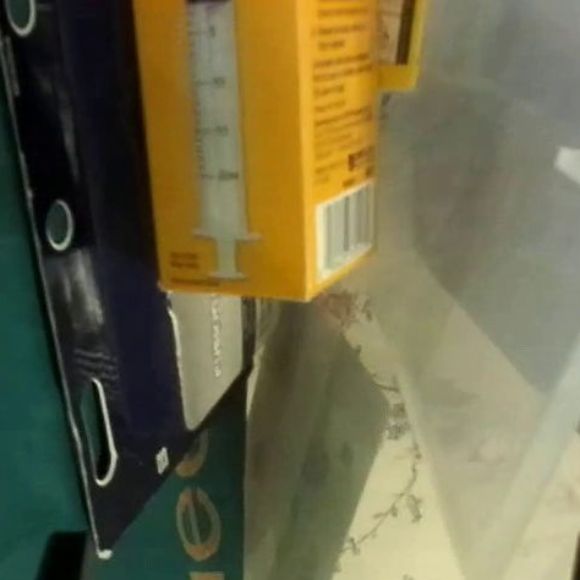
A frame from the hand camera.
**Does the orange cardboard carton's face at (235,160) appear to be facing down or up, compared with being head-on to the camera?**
Down

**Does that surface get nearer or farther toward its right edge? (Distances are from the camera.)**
Nearer

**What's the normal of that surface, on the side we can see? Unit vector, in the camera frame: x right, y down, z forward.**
[-0.39, 0.26, -0.89]

